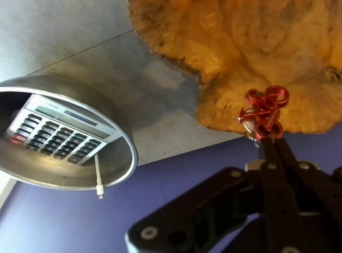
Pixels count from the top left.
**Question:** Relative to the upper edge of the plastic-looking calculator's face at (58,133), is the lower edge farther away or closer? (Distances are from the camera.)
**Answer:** Farther away.

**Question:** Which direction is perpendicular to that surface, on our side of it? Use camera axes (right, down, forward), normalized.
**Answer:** x=-0.15, y=0.81, z=-0.57

